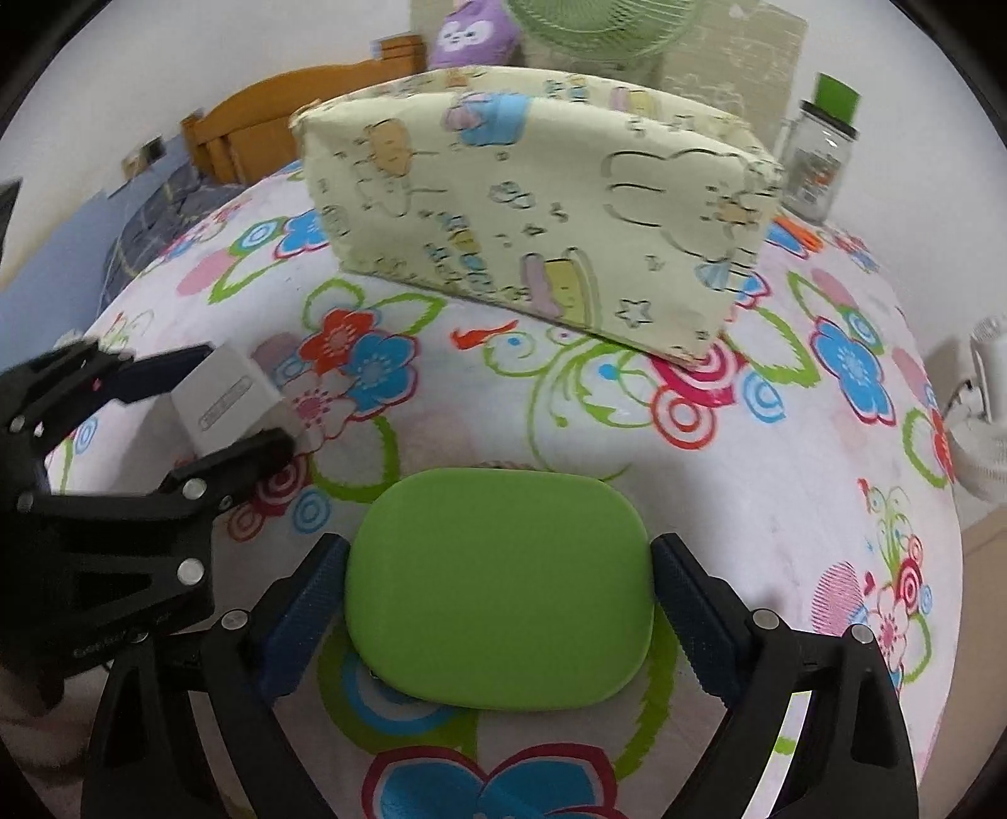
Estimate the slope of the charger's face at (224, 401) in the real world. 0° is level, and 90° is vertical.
9 degrees
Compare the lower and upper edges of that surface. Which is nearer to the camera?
lower
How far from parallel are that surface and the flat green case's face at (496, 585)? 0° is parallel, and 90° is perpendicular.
8 degrees
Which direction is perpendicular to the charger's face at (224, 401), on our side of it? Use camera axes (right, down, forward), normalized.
[0.14, -0.49, -0.86]
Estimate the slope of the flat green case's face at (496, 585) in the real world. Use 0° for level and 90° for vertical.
2 degrees
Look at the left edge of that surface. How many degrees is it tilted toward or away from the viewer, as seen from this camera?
1 degree toward
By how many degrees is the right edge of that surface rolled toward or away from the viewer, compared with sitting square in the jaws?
1 degree away
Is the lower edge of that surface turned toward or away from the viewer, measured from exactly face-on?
toward
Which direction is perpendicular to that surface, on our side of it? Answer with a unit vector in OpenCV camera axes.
[0.03, -0.56, -0.83]
